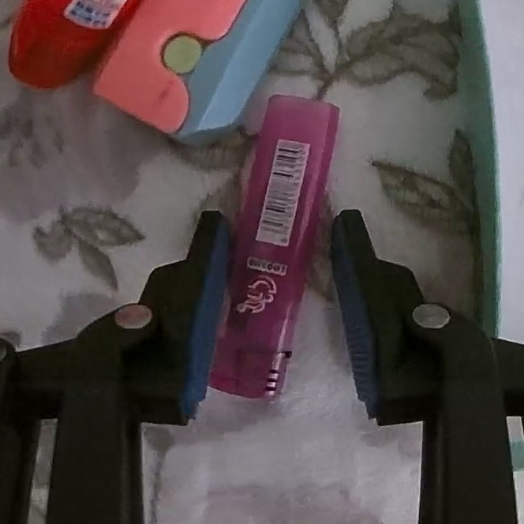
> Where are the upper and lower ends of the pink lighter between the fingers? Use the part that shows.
(300, 97) and (246, 397)
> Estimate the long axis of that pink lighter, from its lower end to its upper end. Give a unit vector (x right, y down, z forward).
[0.18, -0.98, -0.03]
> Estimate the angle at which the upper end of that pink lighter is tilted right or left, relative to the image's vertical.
10° right
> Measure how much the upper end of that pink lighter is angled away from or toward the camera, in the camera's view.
0°
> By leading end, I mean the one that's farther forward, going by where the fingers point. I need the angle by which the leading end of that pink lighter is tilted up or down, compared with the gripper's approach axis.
58° up
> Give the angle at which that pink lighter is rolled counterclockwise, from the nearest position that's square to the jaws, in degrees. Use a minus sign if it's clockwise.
-12
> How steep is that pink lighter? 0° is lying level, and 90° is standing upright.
4°
